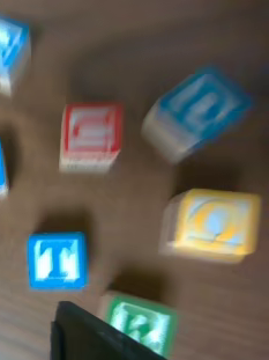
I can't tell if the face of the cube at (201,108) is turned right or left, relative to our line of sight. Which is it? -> Right.
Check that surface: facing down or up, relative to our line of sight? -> Up.
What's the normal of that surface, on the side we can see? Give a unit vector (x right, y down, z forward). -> (0.16, -0.18, -0.97)
